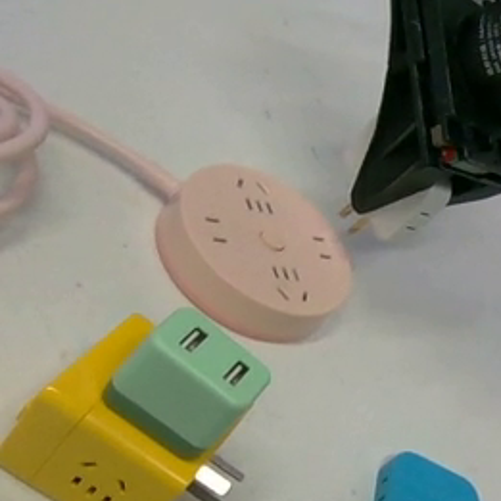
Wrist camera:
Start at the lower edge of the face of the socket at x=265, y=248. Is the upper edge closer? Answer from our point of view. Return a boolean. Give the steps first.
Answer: Normal (right, down, forward): x=0.48, y=-0.56, z=-0.67
Result: False
